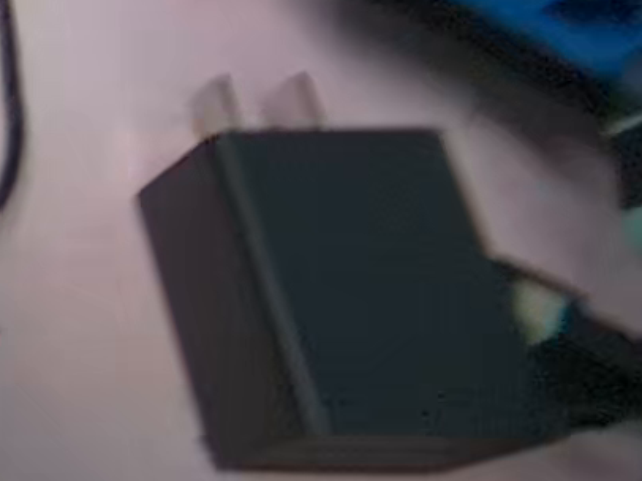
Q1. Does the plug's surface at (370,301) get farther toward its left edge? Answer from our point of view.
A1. No

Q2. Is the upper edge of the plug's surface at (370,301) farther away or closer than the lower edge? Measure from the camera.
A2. Farther away

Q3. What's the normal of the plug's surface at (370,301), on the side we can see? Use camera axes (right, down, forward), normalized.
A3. (0.53, -0.43, -0.73)

